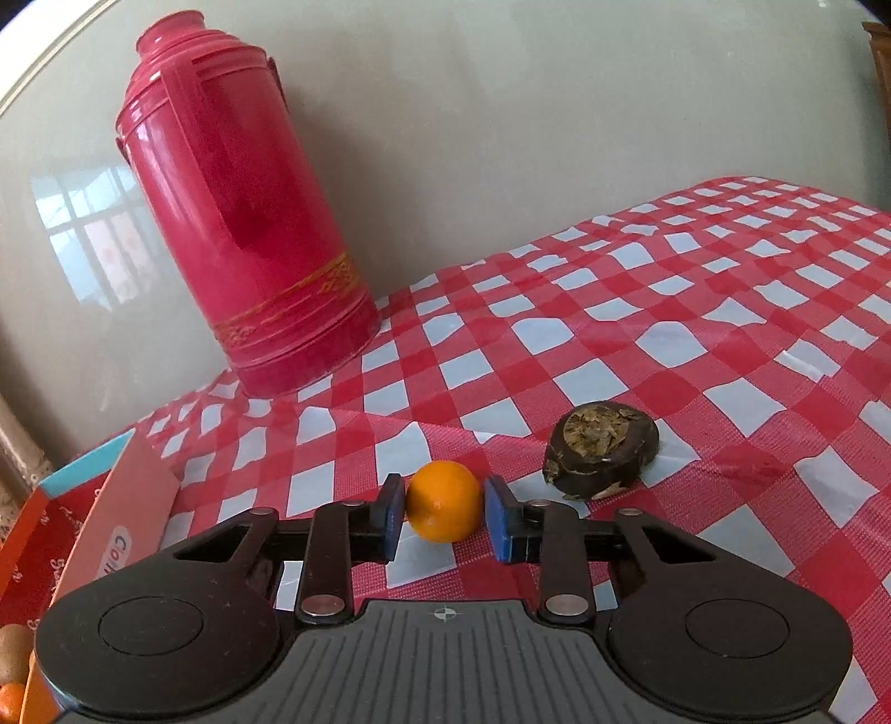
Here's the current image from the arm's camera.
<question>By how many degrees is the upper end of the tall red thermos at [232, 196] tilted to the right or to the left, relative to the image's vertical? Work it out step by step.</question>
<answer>Ends: upper [157, 20]; lower [328, 373]
Result: Left by 26 deg.</answer>
